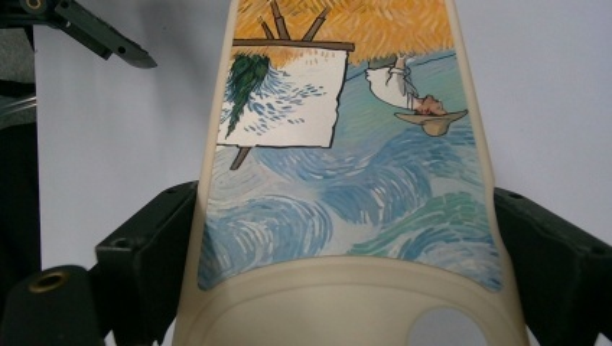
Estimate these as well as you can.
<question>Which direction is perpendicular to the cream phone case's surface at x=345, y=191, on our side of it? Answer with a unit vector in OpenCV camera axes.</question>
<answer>[-0.03, -0.33, -0.94]</answer>
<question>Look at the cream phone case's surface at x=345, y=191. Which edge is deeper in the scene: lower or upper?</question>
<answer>the upper edge</answer>
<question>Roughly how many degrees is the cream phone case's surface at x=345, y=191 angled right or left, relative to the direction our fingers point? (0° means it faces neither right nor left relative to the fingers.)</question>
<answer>3 deg left</answer>
